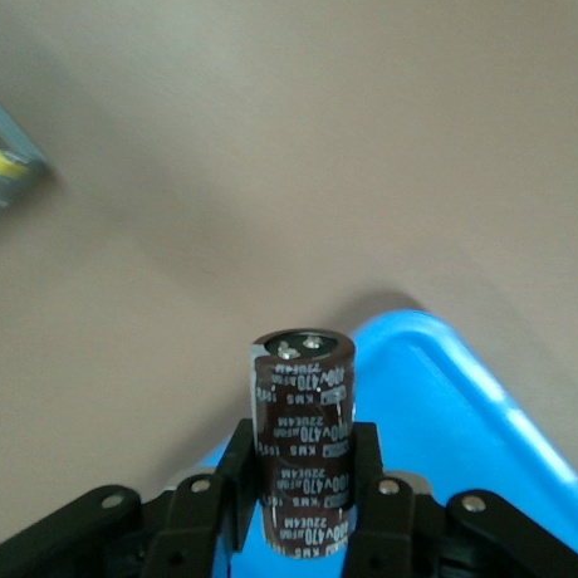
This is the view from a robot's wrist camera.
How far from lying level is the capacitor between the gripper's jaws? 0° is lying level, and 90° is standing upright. 2°
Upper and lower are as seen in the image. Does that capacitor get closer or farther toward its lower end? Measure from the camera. farther
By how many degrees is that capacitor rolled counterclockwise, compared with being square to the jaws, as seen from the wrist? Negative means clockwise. 0
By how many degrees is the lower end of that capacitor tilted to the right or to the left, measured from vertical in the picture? 2° to the right
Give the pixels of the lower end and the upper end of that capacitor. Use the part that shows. (308, 558) and (301, 328)
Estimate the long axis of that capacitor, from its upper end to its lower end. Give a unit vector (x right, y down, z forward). [0.03, 0.99, 0.16]
